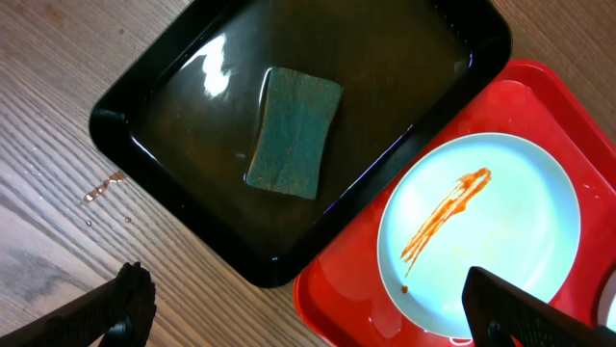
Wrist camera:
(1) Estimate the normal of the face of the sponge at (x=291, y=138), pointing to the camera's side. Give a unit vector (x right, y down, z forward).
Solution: x=0.02, y=0.14, z=-0.99
